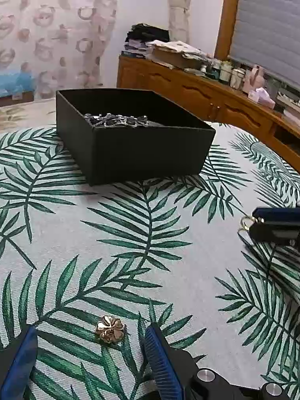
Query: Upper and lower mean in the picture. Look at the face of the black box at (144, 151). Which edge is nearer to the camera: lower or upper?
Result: Upper.
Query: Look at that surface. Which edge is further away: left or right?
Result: Right.
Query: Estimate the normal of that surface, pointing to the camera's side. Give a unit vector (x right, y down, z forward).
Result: x=0.46, y=0.66, z=-0.60
